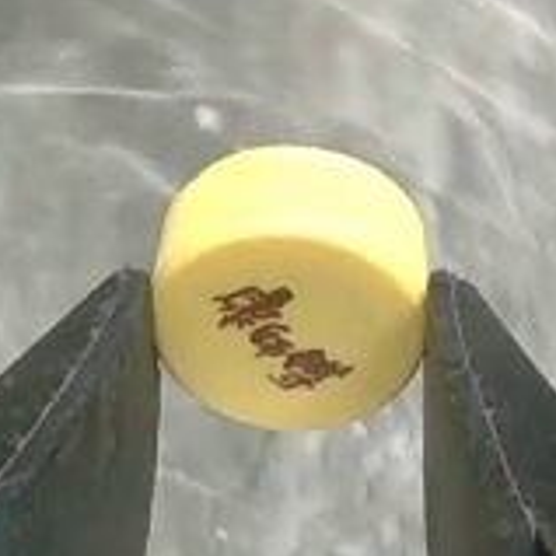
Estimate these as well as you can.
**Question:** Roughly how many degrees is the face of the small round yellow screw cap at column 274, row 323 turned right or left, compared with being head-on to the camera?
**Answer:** 0 degrees

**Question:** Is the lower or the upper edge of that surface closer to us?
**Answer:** upper

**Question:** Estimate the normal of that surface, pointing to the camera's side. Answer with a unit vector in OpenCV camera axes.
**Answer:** (0.00, 0.68, -0.73)

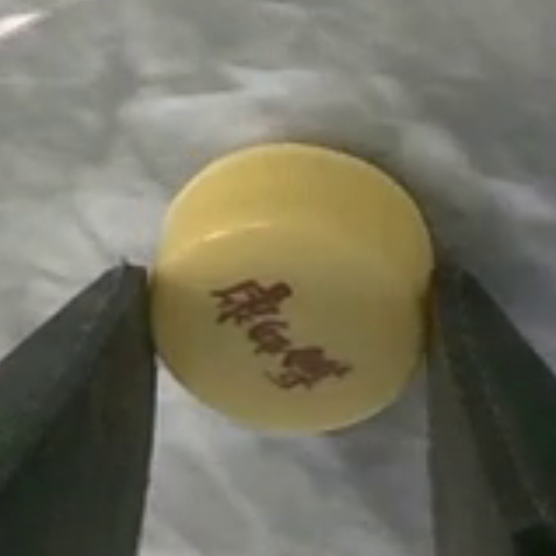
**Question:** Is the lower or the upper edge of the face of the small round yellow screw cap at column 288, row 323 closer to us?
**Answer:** upper

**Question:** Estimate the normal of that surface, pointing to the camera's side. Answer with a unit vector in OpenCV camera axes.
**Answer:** (-0.08, 0.58, -0.81)

